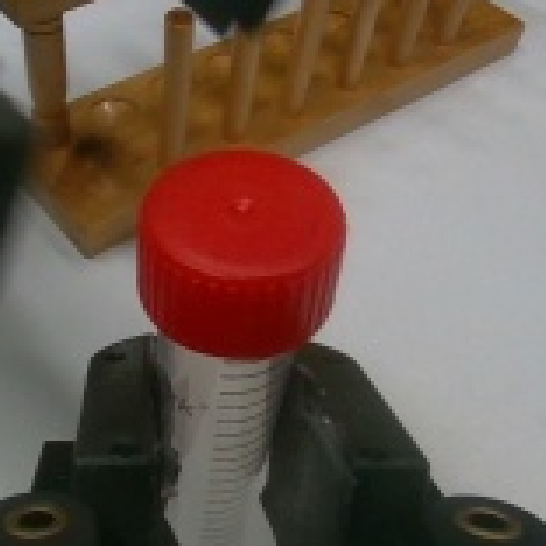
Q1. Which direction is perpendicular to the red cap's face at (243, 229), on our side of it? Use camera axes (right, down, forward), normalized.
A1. x=0.12, y=-0.60, z=-0.79

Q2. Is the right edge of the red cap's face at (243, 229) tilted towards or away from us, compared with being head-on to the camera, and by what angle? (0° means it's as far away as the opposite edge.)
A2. 7° away

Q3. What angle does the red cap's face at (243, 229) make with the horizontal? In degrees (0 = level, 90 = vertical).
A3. 6°

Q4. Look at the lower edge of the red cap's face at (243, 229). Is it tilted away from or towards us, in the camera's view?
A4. Towards

